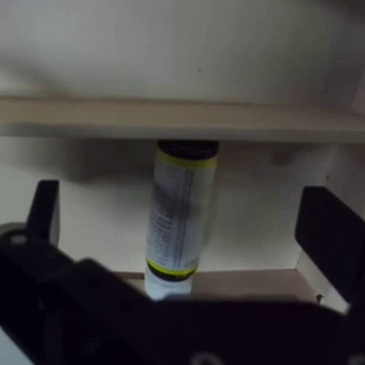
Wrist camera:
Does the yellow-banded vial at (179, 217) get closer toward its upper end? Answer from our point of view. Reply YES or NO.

YES

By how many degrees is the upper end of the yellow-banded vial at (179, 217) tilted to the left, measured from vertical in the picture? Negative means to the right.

-10

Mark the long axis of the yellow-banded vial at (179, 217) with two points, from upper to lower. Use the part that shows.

(193, 137) and (164, 301)

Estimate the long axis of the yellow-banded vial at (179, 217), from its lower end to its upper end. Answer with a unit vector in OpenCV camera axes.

(0.15, -0.86, -0.49)

